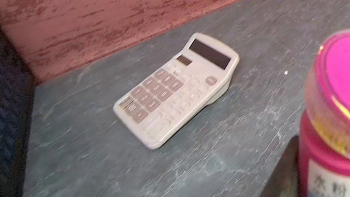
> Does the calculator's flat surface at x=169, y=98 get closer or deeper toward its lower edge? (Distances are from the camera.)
closer
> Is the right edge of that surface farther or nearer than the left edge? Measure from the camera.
nearer
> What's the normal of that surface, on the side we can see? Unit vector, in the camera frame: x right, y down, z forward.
x=-0.46, y=-0.61, z=-0.65
